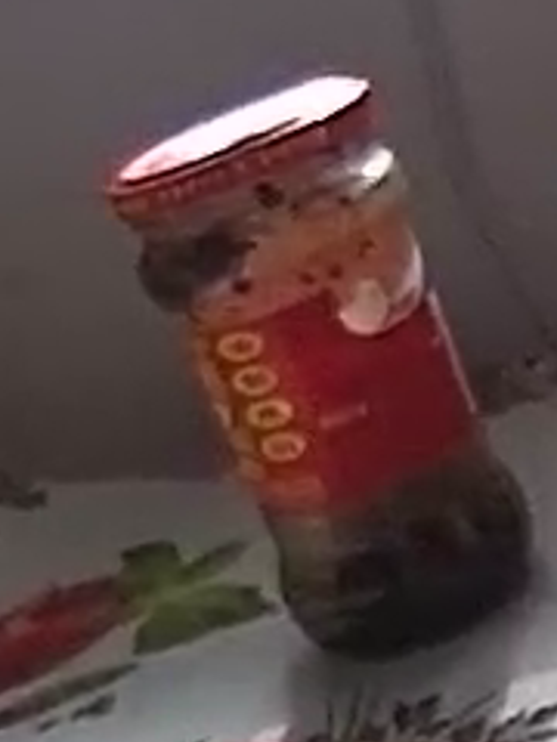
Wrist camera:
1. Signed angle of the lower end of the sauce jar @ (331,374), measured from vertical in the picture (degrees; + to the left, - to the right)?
-21
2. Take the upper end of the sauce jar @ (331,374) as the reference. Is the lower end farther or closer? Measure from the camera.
farther
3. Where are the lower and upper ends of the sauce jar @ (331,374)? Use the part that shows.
(434,640) and (232,108)
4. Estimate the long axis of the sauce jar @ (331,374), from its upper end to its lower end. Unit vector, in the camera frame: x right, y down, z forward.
x=0.36, y=0.90, z=0.24
